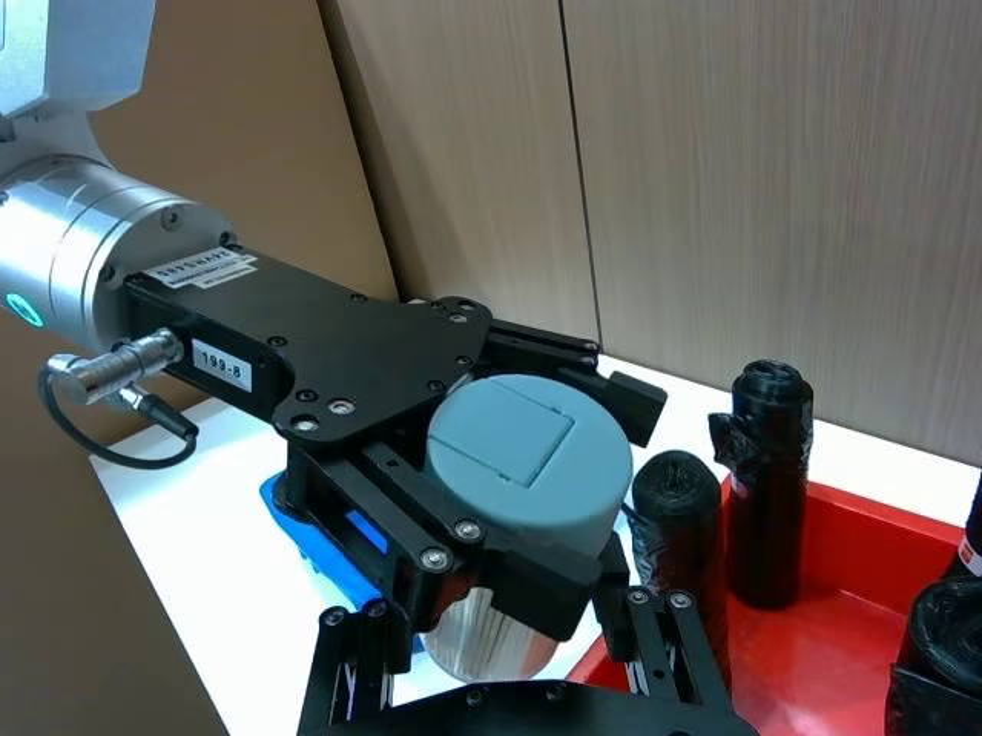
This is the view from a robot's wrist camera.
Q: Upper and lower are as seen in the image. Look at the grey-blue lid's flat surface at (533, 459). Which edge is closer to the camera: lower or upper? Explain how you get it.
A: Normal (right, down, forward): [0.16, -0.76, -0.63]
Result: Lower
